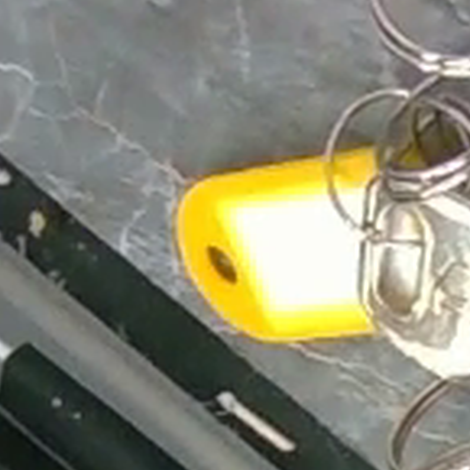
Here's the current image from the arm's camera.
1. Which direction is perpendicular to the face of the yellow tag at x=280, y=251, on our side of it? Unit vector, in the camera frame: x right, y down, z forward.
x=-0.62, y=0.38, z=-0.68
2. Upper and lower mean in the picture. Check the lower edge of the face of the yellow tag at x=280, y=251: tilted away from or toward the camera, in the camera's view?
away
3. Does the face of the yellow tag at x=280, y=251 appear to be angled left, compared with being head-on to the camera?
yes
